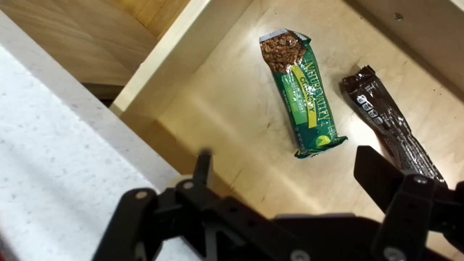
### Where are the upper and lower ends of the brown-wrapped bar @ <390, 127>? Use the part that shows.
<352, 72> and <434, 189>

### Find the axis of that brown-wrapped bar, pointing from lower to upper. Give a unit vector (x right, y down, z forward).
x=-0.56, y=-0.83, z=0.03

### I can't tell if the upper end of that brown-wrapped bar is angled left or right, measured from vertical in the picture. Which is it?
left

